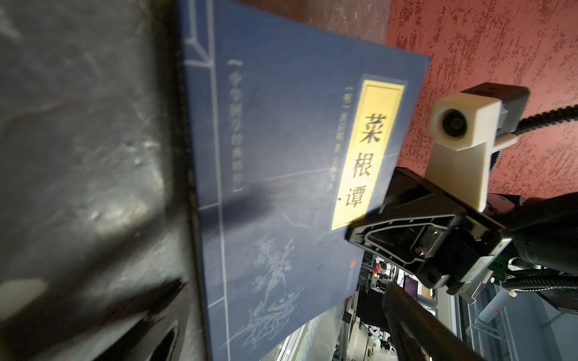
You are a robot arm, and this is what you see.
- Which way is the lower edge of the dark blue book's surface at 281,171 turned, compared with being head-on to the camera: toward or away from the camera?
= Away from the camera
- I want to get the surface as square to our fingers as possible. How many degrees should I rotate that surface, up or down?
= Turn it 1 degree up
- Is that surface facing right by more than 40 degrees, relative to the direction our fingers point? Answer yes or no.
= No
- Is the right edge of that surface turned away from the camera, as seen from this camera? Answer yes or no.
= Yes
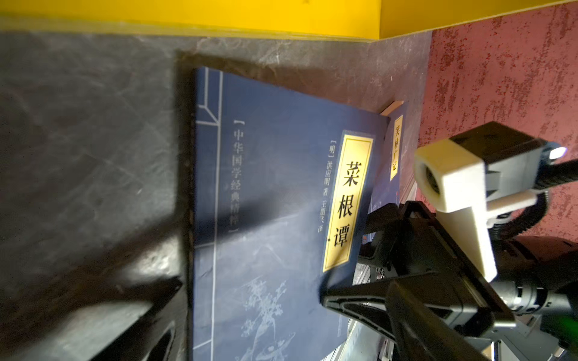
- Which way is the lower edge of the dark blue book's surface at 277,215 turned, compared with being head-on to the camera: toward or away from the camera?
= Away from the camera
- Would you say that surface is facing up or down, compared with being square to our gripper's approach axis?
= Up
